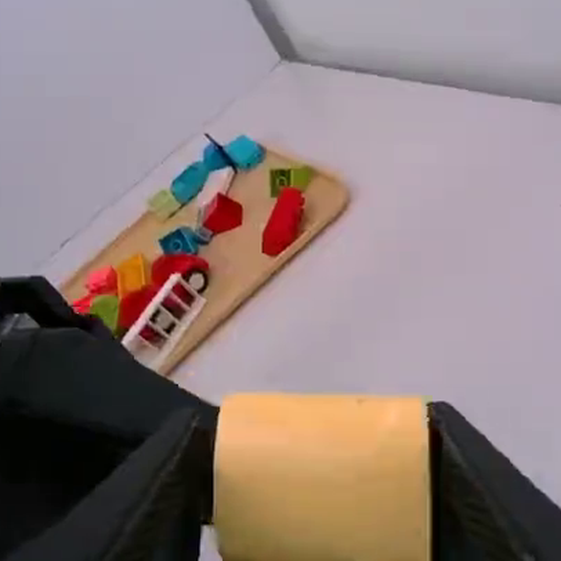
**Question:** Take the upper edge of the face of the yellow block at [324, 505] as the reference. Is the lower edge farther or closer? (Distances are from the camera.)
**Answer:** farther

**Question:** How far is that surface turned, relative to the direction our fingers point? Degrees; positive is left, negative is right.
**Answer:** 7

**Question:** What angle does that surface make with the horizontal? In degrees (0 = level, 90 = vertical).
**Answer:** 53°

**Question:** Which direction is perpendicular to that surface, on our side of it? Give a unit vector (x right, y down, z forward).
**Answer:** [-0.17, 0.12, -0.98]

